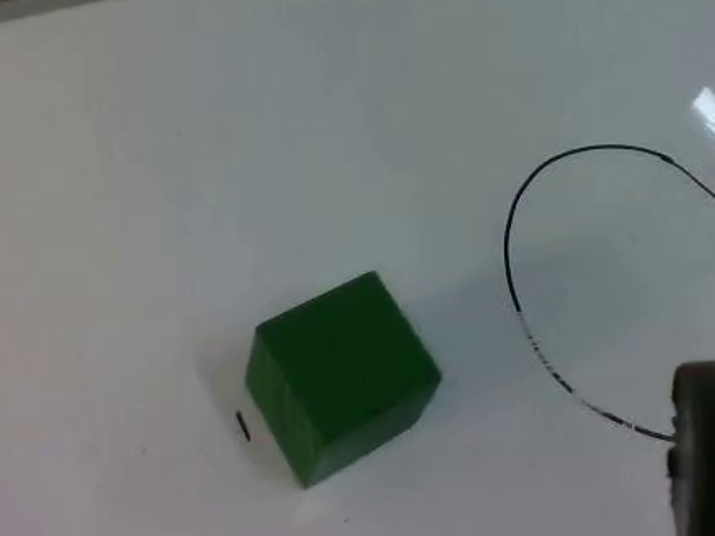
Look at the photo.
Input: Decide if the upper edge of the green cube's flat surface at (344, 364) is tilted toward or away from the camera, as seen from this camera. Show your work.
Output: Normal (right, down, forward): [0.14, -0.46, -0.87]
Result: Away from the camera
